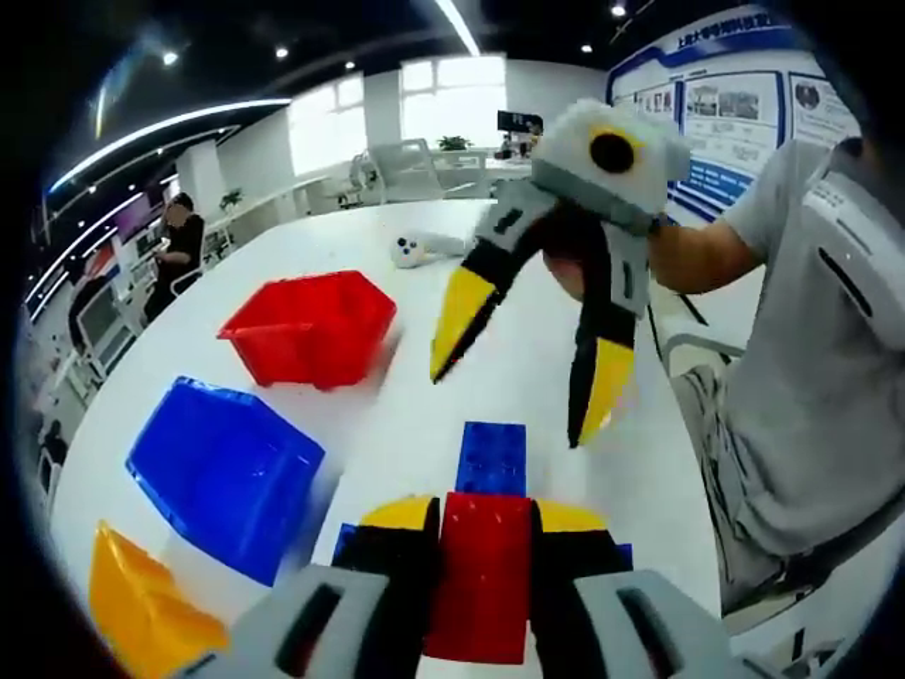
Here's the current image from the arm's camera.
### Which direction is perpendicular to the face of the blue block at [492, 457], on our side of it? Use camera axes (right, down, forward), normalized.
(-0.04, -0.83, -0.56)

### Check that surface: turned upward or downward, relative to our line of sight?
upward

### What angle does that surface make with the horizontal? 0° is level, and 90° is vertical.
4 degrees

